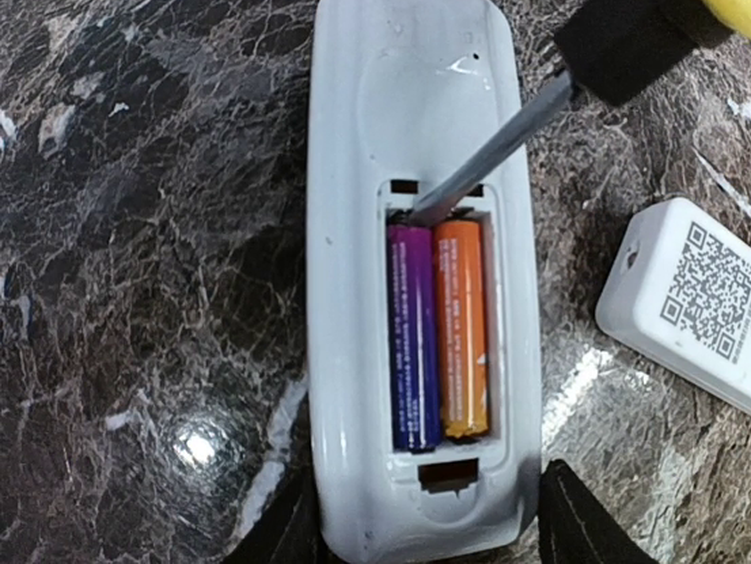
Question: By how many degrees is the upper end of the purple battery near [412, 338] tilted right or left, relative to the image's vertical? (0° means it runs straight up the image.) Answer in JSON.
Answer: {"direction": "left", "degrees": 2}

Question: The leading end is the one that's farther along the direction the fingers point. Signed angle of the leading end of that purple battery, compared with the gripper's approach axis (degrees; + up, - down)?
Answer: 57

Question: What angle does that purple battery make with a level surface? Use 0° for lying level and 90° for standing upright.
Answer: 1°

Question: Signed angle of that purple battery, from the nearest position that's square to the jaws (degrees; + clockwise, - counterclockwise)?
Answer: -2

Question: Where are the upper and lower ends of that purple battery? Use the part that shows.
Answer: [408, 225] and [417, 450]

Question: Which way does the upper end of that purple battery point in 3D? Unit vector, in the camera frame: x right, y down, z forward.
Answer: x=-0.03, y=-1.00, z=0.07

